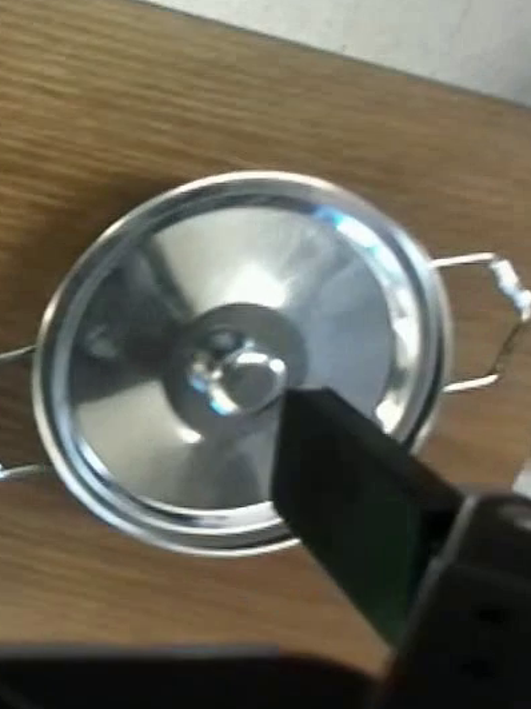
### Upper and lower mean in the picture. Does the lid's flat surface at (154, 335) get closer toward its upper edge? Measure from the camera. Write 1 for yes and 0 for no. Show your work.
Normal (right, down, forward): [0.38, 0.25, -0.89]
Result: 1

